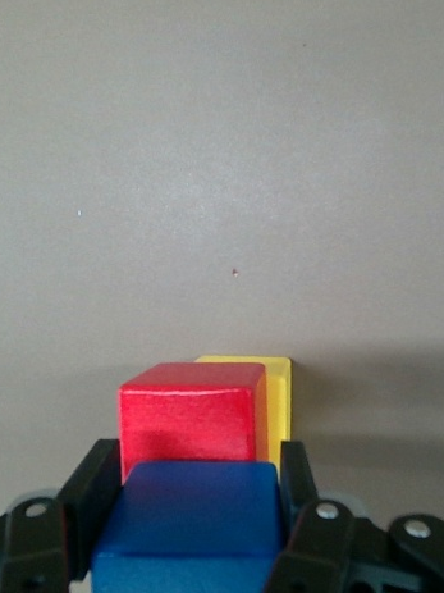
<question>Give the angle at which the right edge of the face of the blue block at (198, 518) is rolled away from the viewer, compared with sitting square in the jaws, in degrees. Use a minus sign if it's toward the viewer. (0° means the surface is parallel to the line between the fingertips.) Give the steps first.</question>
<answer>Normal (right, down, forward): x=-0.04, y=-0.98, z=-0.17
Line between the fingertips: x=1.00, y=-0.01, z=-0.02
Result: -1</answer>
